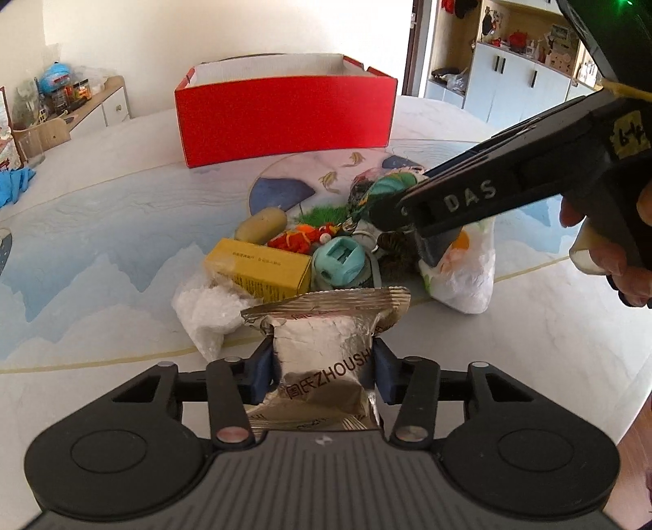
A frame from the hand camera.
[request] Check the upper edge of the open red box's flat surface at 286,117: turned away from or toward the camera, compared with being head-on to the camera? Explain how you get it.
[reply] Normal (right, down, forward): [0.28, 0.74, -0.61]
Result: Toward the camera.
